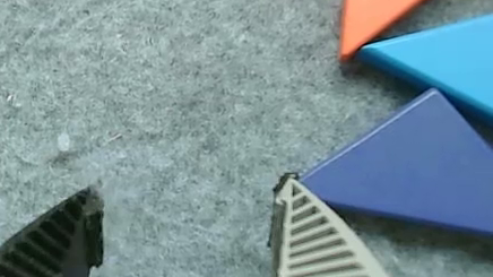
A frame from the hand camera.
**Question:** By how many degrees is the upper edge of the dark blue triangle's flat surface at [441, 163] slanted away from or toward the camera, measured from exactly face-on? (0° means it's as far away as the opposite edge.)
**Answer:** Away from the camera by 6°

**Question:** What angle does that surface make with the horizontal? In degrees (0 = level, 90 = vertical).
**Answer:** 5°

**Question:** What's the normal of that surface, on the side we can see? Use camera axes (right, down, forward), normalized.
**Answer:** (0.05, -0.13, -0.99)

